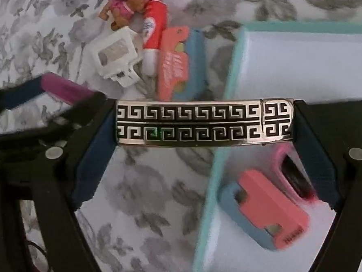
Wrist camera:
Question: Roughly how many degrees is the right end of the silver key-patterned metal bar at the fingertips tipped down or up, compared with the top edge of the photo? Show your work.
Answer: Ends: right (x=294, y=118); left (x=116, y=123)
Result: up by 2 deg

